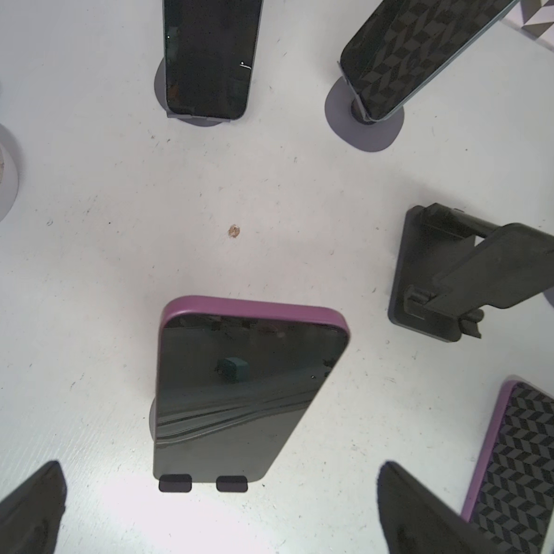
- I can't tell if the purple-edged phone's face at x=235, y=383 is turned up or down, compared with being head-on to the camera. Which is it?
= Down
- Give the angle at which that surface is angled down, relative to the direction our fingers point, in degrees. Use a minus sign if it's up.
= 18
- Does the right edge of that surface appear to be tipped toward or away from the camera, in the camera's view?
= Away from the camera
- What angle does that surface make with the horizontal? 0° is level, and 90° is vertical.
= 55 deg
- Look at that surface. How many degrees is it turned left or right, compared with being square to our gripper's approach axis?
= 3 deg right
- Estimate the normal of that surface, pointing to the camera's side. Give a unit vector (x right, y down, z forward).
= [0.20, 0.66, -0.73]
